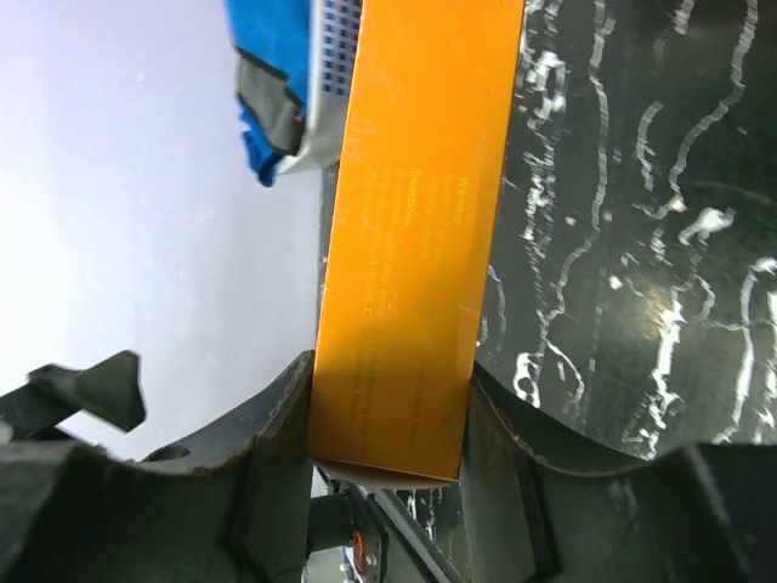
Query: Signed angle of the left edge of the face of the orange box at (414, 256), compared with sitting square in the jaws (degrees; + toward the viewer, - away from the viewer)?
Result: -3
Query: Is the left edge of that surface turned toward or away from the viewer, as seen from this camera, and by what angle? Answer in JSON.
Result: {"direction": "none", "degrees": 0}
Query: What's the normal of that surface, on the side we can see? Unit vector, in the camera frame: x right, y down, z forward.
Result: (-0.06, -0.02, -1.00)
